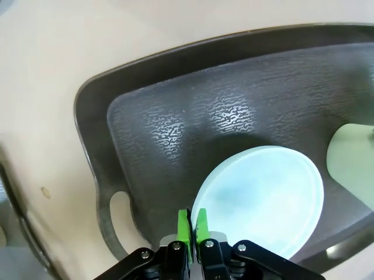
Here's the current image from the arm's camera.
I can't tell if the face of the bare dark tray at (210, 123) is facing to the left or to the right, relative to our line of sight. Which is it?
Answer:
Right.
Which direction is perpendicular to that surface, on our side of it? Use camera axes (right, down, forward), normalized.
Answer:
[0.09, 0.21, -0.97]
